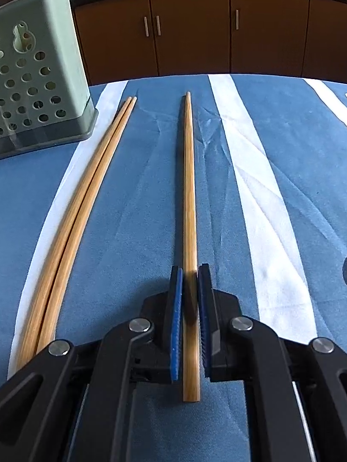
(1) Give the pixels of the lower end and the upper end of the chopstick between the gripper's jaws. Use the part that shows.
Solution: (192, 402) and (188, 92)
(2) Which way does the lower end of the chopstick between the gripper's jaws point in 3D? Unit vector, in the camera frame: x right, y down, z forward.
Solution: [-0.03, 0.81, -0.59]
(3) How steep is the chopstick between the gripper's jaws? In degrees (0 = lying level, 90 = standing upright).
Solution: 1 deg
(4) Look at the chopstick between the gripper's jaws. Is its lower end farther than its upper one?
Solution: no
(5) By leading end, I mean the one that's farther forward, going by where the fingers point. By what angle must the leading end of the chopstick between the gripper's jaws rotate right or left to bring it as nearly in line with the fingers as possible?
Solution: turn it right by 1 deg
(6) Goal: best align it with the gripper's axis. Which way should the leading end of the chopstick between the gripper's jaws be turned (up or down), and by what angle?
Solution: turn it down by 34 deg
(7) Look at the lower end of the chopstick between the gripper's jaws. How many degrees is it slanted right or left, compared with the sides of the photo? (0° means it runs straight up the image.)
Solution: right by 1 deg
